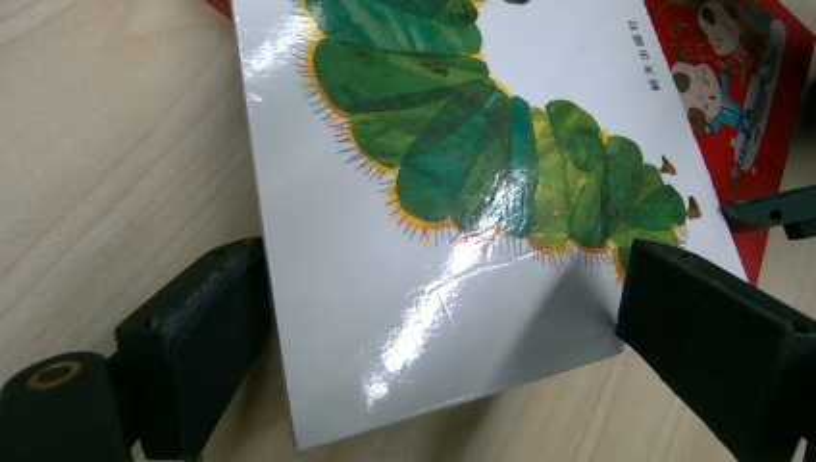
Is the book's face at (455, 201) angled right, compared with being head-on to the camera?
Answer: Yes
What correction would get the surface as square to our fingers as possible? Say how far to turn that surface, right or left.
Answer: Turn it 20 degrees left
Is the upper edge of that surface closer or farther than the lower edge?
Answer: Farther
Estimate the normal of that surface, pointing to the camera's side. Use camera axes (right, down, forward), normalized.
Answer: [0.29, -0.22, -0.93]
